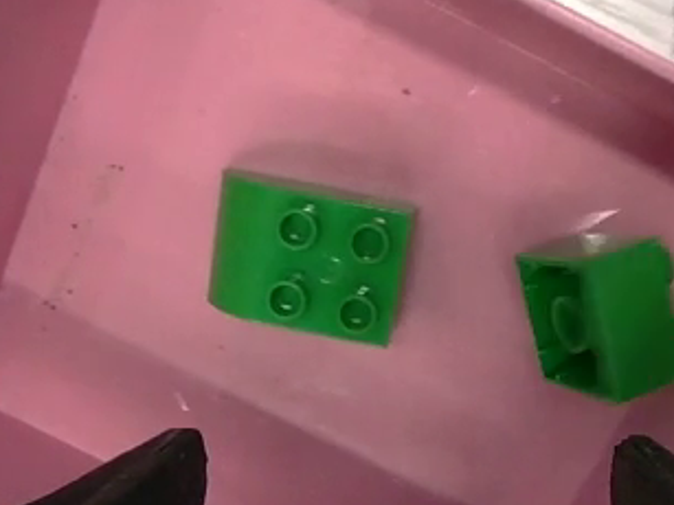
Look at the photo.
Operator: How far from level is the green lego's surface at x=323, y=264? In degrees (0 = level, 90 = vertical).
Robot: 6 deg
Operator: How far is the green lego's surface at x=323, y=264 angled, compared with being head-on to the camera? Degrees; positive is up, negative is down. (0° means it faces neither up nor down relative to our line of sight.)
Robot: -10
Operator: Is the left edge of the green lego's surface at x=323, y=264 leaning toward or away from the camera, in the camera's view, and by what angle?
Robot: 5 deg away from the camera
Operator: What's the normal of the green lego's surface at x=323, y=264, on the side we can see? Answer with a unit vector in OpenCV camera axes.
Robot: x=-0.07, y=0.16, z=-0.98
